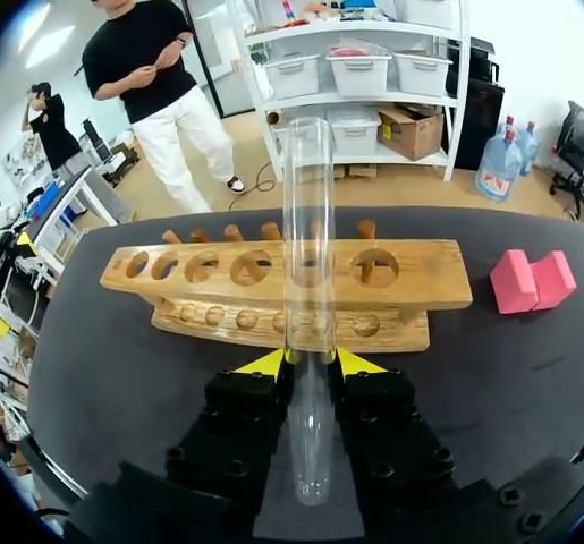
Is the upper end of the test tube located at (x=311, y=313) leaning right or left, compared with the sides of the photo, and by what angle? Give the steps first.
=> Ends: upper (x=311, y=118); lower (x=314, y=504)
Result: 0°
